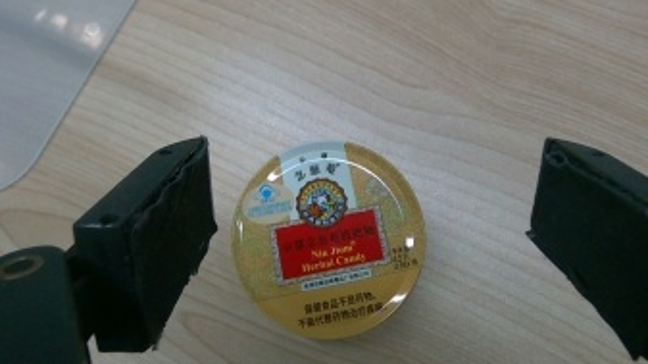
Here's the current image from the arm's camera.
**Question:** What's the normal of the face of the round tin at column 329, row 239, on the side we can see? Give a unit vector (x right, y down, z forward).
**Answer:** (0.00, -0.13, -0.99)

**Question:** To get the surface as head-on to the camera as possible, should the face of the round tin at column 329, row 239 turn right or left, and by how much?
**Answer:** Turn it 1° left.

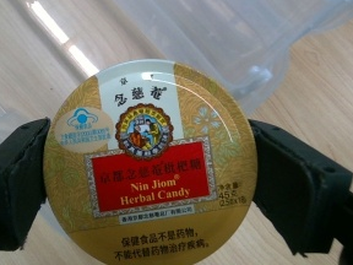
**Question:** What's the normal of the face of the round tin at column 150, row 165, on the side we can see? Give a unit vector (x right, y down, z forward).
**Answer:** (0.20, 0.07, -0.98)

